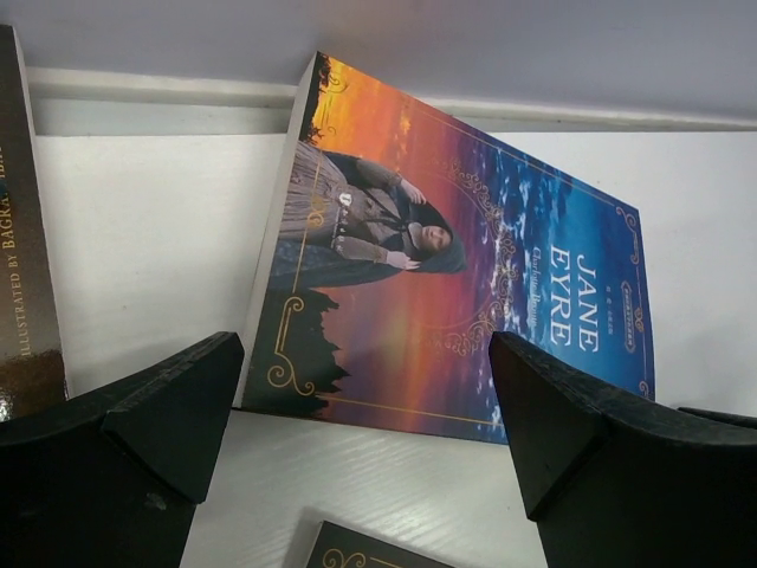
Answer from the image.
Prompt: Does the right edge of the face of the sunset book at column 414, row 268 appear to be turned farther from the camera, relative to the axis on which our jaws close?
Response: yes

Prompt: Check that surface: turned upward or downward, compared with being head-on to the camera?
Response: upward

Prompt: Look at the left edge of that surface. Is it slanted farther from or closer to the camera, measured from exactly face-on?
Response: closer to the camera

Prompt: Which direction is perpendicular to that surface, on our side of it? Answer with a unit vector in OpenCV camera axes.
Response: x=0.45, y=-0.21, z=-0.87

